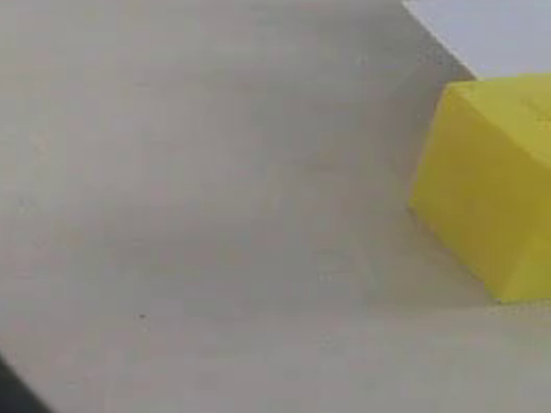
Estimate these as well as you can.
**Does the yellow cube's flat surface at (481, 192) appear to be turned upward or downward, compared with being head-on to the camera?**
Down

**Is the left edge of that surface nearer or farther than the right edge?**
Farther

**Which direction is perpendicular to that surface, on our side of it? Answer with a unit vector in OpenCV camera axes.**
(-0.87, 0.16, -0.46)

